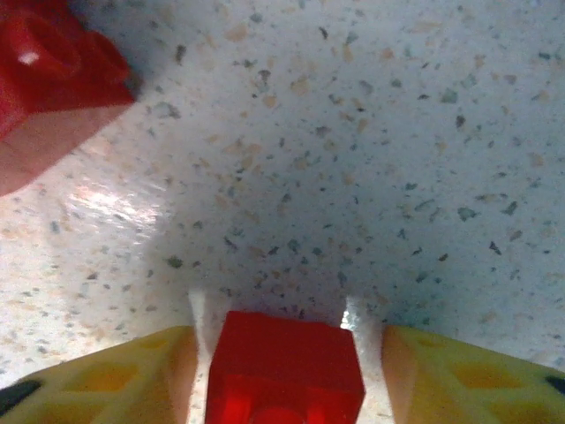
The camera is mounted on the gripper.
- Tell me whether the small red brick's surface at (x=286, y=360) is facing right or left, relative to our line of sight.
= Right
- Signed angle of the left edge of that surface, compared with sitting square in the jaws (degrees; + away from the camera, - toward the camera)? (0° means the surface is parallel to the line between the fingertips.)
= -10
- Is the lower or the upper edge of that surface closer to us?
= Lower
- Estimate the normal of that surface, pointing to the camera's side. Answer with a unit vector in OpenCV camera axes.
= (0.15, -0.93, -0.33)
